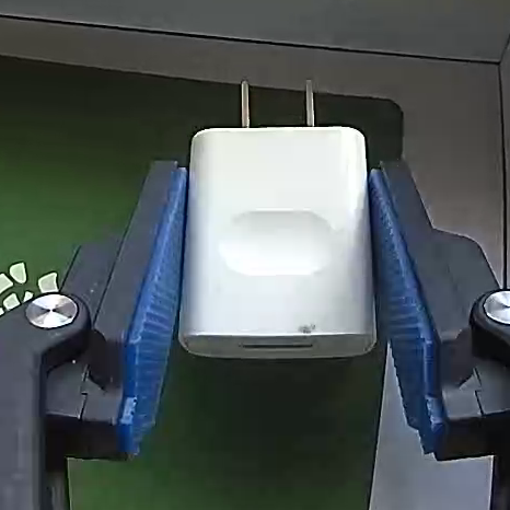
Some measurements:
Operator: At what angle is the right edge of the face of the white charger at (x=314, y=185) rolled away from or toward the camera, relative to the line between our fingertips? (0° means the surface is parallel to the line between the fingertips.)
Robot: 1° toward
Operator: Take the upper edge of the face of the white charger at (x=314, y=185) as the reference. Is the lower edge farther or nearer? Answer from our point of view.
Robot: nearer
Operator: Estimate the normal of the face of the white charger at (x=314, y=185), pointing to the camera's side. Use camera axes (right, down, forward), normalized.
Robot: (-0.04, -0.35, -0.94)
